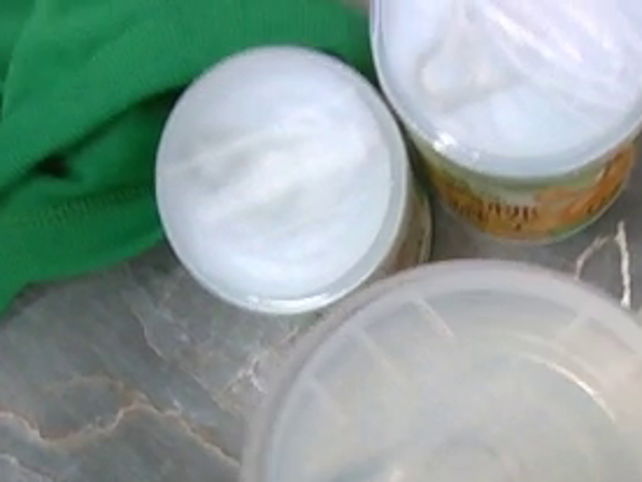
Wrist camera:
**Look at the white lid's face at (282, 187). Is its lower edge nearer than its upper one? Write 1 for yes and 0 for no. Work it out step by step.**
Normal (right, down, forward): (-0.25, -0.20, -0.95)
Result: 1

